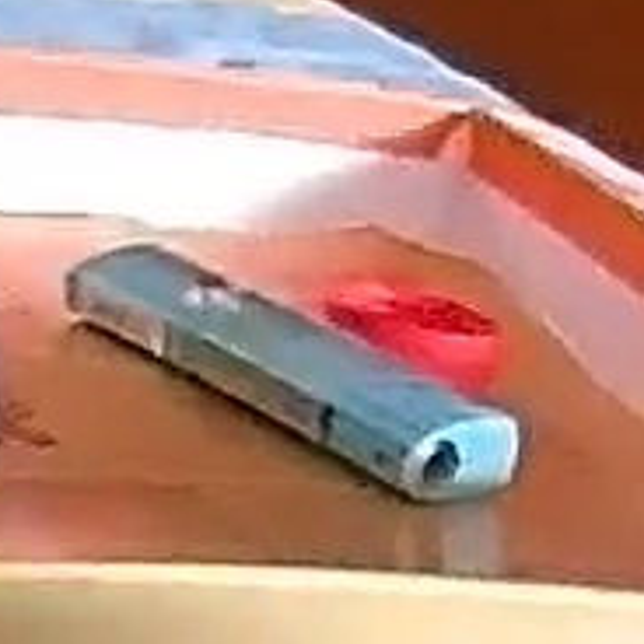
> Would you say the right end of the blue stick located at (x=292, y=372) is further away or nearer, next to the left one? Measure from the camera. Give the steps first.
Ends: right (x=507, y=490); left (x=72, y=264)
Axis, left to right (right, down, forward): x=0.69, y=0.34, z=-0.63
Result: Nearer.
